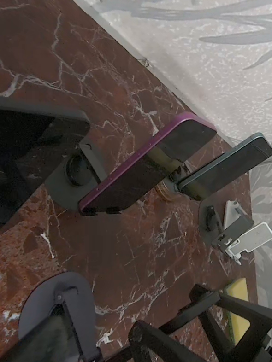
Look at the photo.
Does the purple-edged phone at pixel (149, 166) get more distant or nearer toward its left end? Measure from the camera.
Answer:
More distant
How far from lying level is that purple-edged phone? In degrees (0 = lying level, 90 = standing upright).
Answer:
65°
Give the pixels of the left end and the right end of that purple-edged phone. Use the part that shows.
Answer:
(86, 220) and (207, 117)
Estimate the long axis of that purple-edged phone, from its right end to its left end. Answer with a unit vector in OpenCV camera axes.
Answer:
[-0.68, 0.55, 0.48]
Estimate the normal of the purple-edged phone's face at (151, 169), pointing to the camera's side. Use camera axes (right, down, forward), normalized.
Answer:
[0.39, 0.83, -0.39]
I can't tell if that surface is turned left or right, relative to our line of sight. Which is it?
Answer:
Right
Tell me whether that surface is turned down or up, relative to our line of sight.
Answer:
Down
